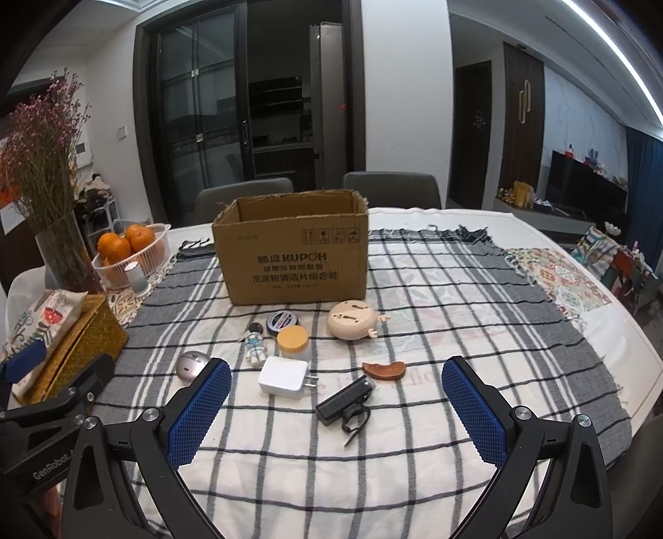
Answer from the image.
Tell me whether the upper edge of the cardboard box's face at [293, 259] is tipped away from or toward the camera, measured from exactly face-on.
Toward
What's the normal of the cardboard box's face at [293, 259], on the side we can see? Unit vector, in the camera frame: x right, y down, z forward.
(0.03, 0.54, -0.84)
